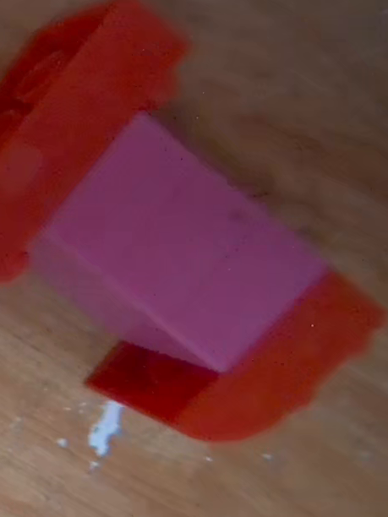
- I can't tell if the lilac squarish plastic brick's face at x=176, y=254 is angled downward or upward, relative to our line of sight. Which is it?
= downward
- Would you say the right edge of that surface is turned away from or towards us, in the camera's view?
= away from us
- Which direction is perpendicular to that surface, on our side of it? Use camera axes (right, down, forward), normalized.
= x=0.64, y=0.13, z=-0.76
